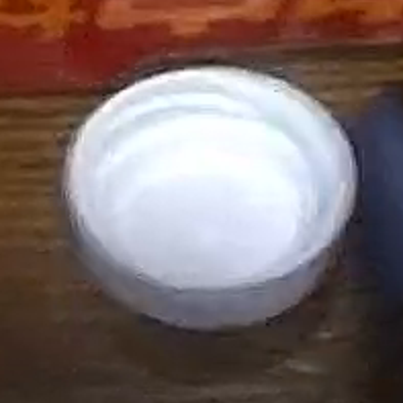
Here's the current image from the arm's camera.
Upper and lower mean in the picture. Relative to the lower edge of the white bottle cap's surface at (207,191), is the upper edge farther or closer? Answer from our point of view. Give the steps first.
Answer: Normal (right, down, forward): (0.03, -0.54, -0.84)
Result: farther
